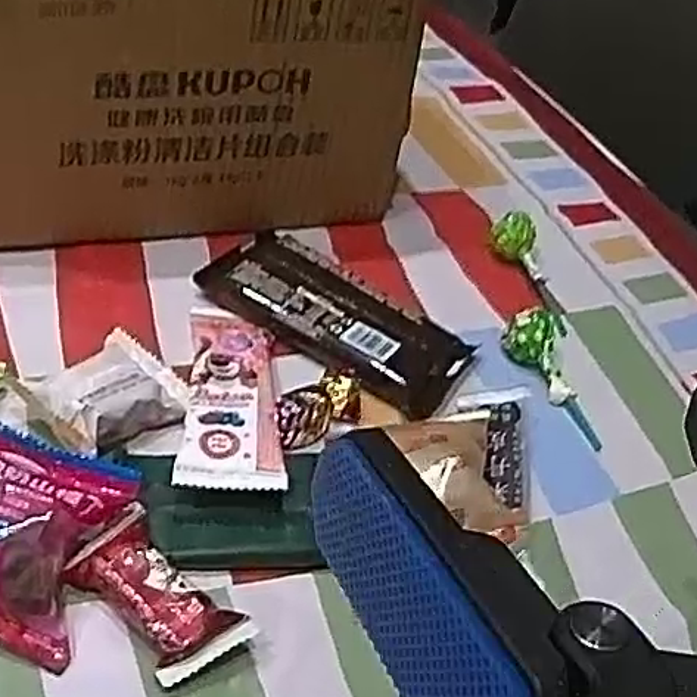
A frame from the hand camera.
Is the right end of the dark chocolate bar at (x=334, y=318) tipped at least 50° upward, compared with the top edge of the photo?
No

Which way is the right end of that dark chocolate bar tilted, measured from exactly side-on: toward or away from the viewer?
Toward the viewer

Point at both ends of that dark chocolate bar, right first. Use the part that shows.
(x=457, y=388) and (x=209, y=248)

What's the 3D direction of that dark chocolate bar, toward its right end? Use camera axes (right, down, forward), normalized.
(0.84, 0.48, -0.25)

